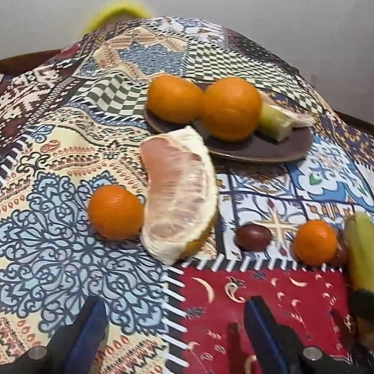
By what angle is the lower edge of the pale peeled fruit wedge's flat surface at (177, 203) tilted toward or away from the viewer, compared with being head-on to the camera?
36 degrees toward the viewer.
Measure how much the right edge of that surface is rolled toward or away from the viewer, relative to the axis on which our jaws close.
11 degrees toward the viewer.
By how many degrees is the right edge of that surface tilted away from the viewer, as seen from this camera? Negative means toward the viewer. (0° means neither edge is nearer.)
-12
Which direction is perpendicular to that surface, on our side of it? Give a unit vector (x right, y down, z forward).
(-0.14, -0.62, -0.77)
